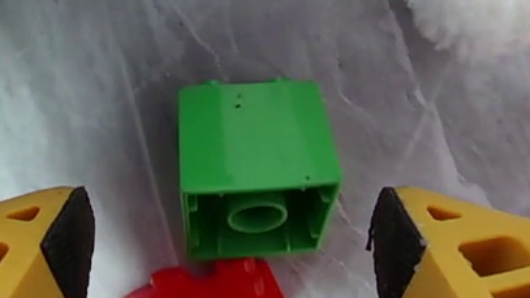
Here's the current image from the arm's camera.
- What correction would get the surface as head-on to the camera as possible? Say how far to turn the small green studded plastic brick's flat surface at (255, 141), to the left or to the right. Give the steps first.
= Normal (right, down, forward): (-0.03, -0.61, -0.79)
Result: turn it 3 degrees right
